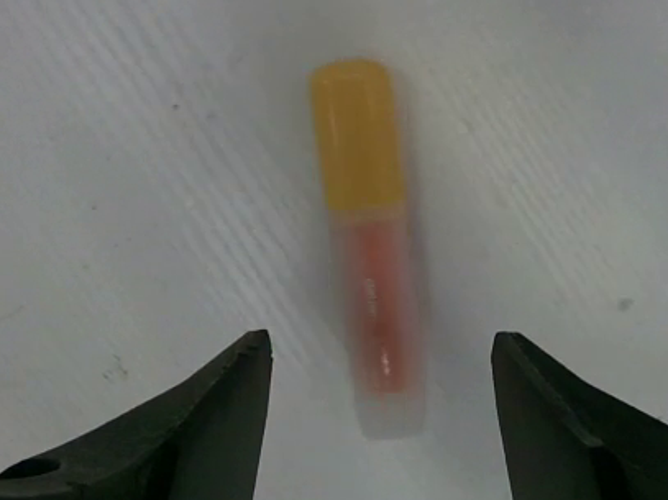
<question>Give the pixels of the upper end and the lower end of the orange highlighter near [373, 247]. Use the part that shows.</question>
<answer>[347, 60] and [399, 435]</answer>
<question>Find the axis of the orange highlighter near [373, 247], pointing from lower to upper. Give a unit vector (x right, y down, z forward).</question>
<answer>(-0.15, -0.93, -0.33)</answer>
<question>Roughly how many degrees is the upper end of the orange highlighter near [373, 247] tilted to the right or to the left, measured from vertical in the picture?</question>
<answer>left by 8°</answer>
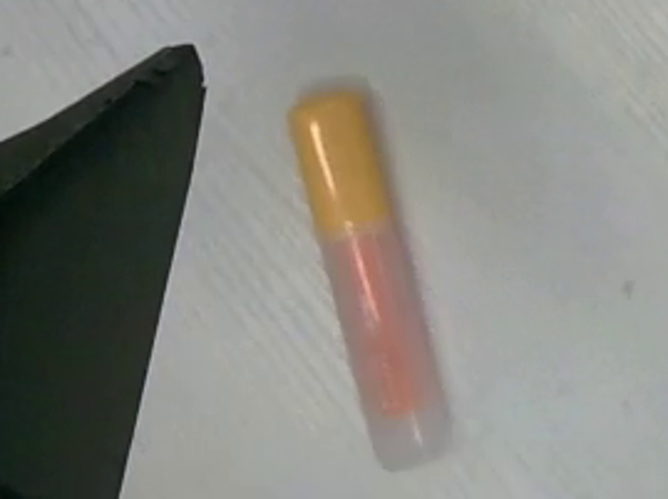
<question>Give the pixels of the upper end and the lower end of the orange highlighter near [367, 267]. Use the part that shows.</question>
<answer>[323, 90] and [417, 463]</answer>
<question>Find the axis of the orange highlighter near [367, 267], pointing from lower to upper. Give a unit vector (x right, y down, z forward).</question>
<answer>(-0.26, -0.93, -0.27)</answer>
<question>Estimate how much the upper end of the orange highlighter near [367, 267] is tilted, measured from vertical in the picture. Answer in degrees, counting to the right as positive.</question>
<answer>-14</answer>
